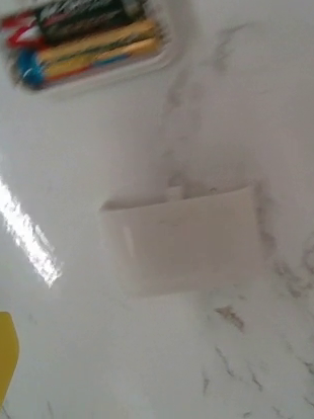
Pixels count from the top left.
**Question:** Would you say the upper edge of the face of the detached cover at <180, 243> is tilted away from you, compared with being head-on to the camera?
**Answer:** No.

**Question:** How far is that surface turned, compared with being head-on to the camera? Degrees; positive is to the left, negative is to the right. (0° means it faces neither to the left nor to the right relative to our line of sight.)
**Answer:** 3

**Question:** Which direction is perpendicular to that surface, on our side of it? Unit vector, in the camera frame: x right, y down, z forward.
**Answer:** (-0.10, 0.33, -0.94)

